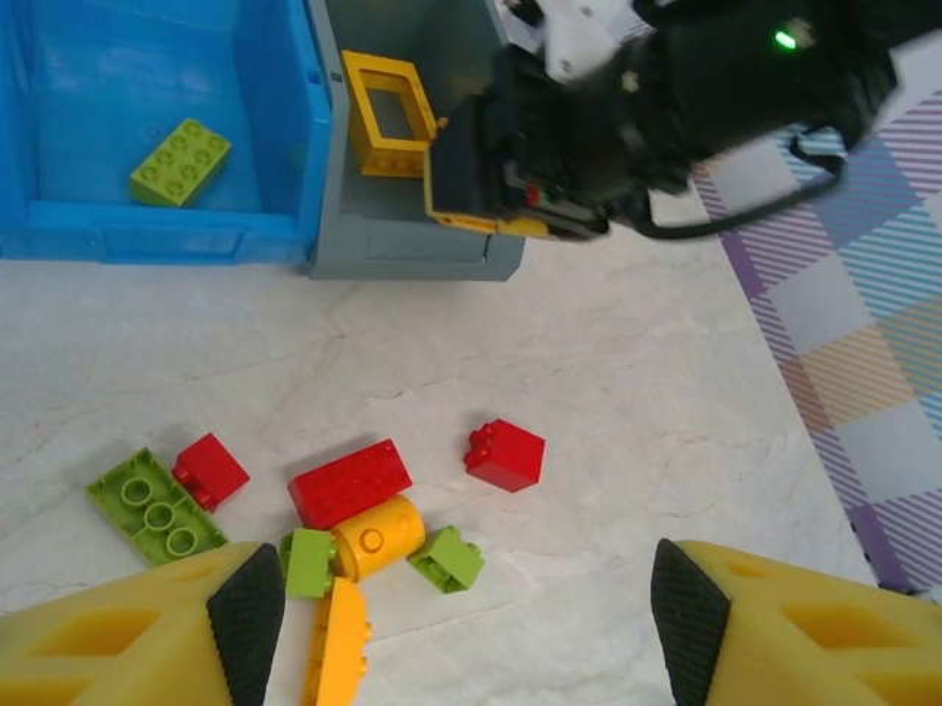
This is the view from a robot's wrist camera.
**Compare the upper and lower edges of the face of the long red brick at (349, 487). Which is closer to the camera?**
The lower edge.

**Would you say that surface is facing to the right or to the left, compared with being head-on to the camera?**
To the right.

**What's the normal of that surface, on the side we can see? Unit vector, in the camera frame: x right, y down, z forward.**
(0.43, -0.46, -0.78)

